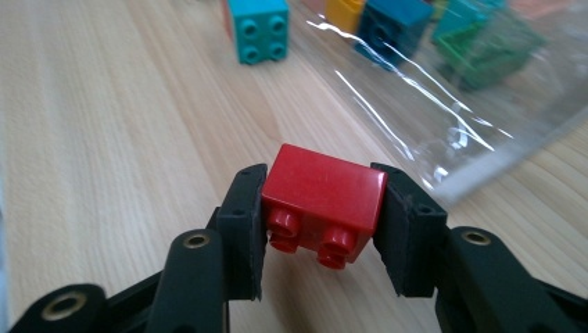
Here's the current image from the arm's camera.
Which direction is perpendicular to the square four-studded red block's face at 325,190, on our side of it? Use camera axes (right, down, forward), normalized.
[0.00, -0.48, -0.88]

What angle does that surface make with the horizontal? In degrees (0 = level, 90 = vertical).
5°

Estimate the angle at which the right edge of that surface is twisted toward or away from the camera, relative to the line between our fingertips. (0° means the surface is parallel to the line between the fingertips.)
1° toward

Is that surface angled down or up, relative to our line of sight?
Up

